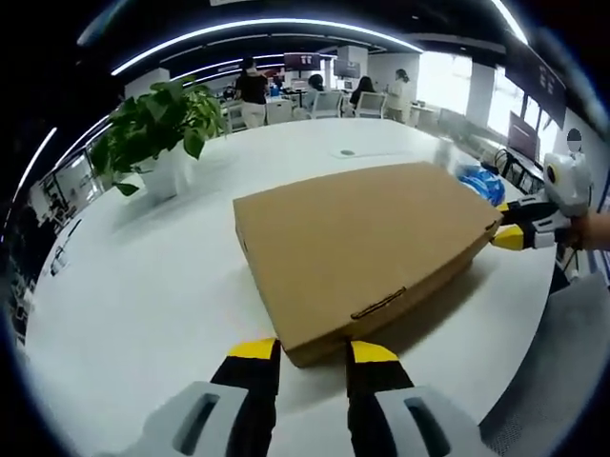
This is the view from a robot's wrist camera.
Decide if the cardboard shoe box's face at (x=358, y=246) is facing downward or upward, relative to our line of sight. Up
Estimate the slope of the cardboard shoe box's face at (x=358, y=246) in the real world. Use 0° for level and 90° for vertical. 5 degrees
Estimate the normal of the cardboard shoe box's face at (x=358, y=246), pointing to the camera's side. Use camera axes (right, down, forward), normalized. (-0.02, -0.71, -0.70)
